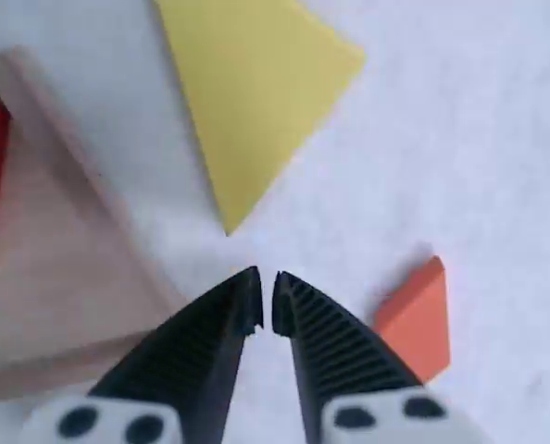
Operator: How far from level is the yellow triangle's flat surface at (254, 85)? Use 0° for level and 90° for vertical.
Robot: 1 degree
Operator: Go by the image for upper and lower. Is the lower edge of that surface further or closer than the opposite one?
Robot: further
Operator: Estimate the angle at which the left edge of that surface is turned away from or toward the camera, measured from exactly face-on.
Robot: away from the camera by 4 degrees
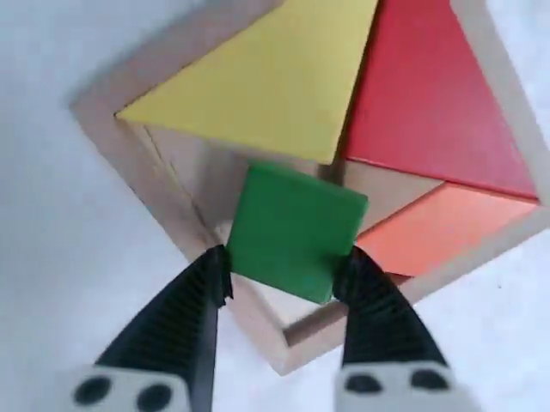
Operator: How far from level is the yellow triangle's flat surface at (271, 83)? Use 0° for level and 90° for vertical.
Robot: 3 degrees
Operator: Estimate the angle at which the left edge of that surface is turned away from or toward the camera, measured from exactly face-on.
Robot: toward the camera by 4 degrees
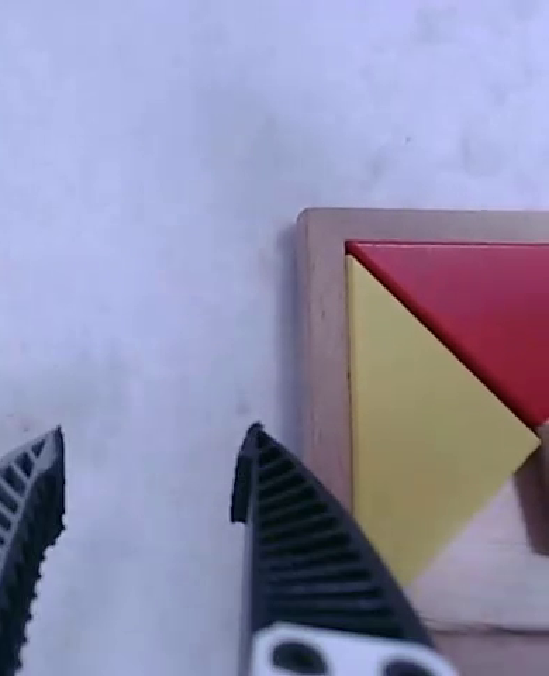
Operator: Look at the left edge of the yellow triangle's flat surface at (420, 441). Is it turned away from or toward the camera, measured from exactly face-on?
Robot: toward the camera
